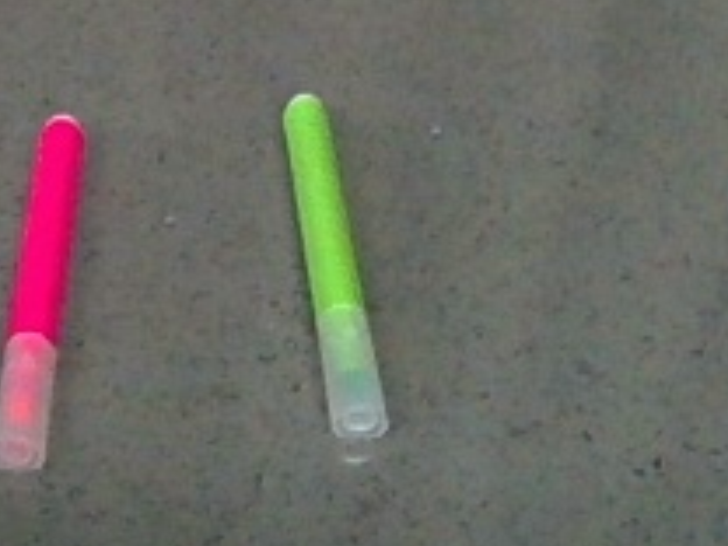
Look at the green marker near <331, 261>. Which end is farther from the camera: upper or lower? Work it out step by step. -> Ends: lower <362, 439>; upper <302, 95>
Axis, upper to lower (right, down, forward): (0.12, 0.72, -0.68)
Result: Upper.
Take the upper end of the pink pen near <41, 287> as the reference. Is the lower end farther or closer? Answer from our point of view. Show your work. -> Ends: lower <13, 469>; upper <68, 116>
Axis, upper to lower (right, down, forward): (0.05, 0.73, -0.68)
Result: Closer.
